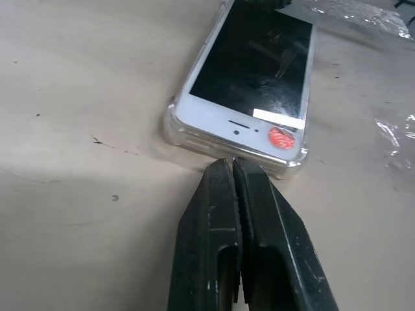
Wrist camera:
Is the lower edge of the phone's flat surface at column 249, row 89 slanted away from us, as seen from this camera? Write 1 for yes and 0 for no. 0
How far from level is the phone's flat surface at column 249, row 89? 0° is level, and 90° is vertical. 2 degrees
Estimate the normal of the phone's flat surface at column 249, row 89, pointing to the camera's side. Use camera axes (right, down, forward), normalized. (0.19, -0.52, -0.84)
